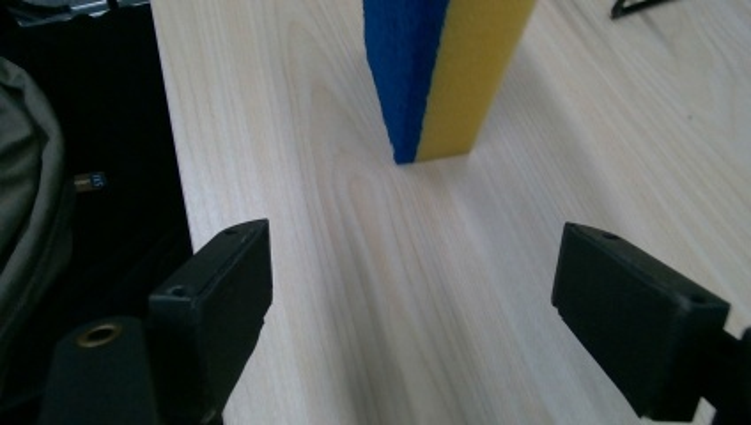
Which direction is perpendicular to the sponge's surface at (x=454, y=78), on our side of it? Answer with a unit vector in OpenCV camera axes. [0.19, 0.88, -0.43]
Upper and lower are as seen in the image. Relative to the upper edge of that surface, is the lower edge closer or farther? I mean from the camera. Farther.
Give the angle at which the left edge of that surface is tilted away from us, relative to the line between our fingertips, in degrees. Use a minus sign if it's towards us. -11
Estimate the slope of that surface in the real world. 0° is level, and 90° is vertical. 85°.
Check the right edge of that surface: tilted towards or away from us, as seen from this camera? Away from us.
